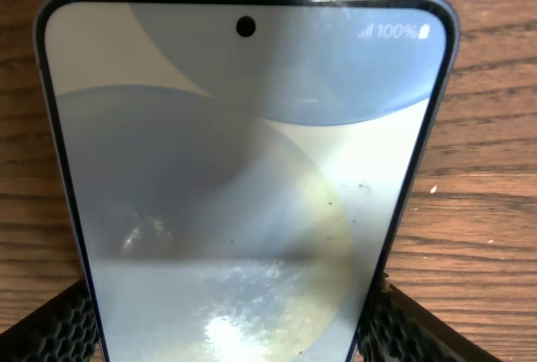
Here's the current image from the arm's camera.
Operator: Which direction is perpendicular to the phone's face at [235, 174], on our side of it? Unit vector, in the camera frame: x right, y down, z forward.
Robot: x=0.14, y=0.44, z=-0.89
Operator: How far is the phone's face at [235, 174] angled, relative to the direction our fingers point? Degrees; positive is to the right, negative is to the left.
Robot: 0
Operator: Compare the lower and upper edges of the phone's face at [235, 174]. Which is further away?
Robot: lower
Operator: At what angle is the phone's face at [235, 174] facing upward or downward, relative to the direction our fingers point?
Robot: 0°
